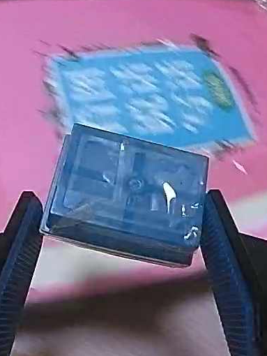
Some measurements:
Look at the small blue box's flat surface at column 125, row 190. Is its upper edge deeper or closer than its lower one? deeper
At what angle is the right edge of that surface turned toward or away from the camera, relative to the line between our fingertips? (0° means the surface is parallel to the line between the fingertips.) away by 6 degrees
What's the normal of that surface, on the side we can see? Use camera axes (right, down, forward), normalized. (0.15, -0.42, -0.89)
